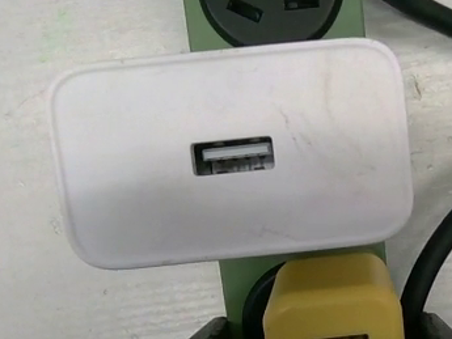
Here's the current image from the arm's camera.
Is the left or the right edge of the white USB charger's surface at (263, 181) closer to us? Right.
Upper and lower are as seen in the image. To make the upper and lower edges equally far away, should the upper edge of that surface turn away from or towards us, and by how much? Turn it away from us by 3°.
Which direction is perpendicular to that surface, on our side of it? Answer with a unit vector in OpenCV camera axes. (-0.21, 0.04, -0.98)
